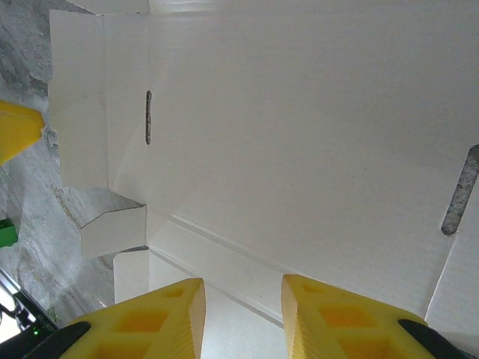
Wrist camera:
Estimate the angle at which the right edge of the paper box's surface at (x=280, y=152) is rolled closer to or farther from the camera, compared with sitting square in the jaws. 33° closer
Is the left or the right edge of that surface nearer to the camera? right
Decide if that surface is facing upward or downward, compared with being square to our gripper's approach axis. up
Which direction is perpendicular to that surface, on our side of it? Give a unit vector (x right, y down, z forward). (-0.55, 0.20, -0.81)
